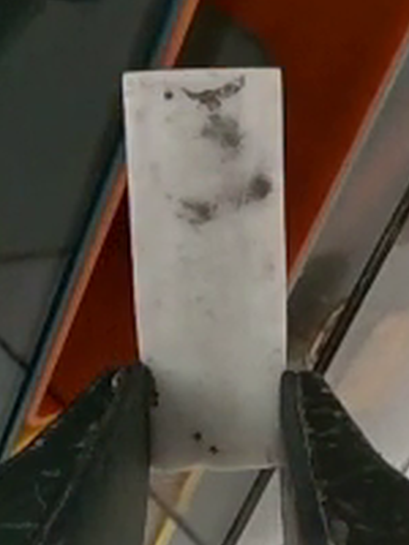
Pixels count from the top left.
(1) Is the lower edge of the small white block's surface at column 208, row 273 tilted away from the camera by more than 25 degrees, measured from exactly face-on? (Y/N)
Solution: N
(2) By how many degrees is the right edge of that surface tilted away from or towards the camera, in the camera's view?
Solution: 3 degrees towards
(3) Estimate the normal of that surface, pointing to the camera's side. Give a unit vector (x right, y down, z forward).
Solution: x=-0.05, y=0.27, z=-0.96
